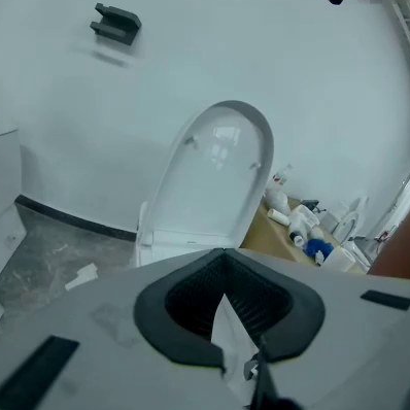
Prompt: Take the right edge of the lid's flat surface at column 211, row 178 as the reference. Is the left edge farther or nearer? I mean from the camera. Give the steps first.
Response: Normal (right, down, forward): [0.32, 0.48, -0.81]
Result: Nearer

